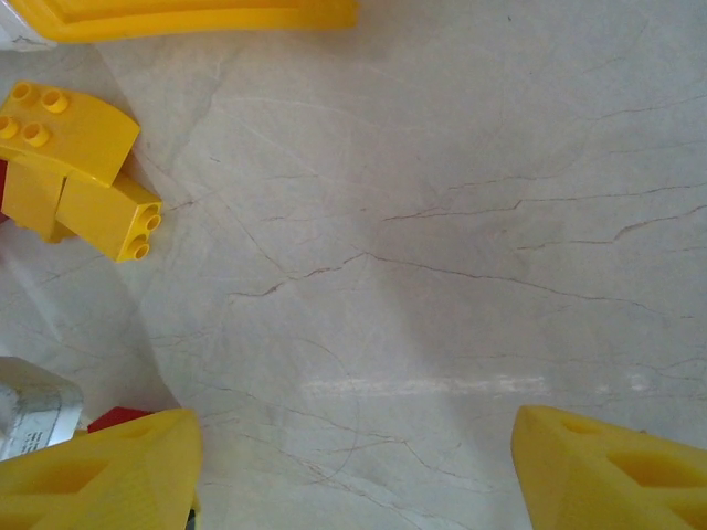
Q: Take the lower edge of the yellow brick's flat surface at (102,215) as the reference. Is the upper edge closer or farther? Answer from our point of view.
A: Closer
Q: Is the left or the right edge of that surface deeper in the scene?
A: Left
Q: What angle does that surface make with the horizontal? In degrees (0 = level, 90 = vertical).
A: 1°
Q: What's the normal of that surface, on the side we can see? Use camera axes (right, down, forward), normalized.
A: (-0.26, 0.24, -0.93)
